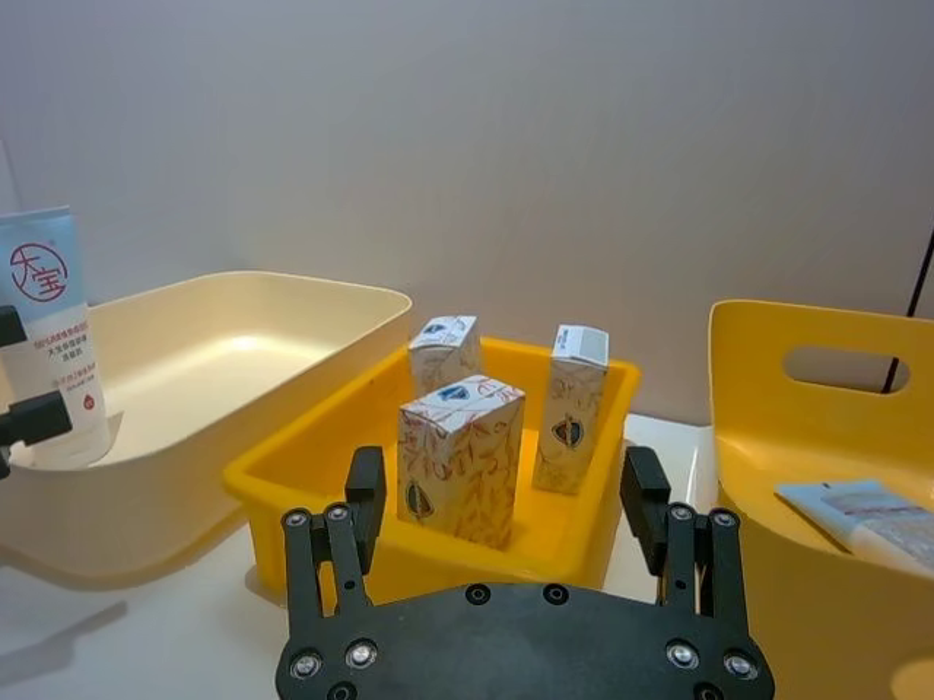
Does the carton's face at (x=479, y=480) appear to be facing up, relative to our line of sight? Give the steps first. Normal (right, down, forward): (0.75, 0.30, -0.60)
Result: No
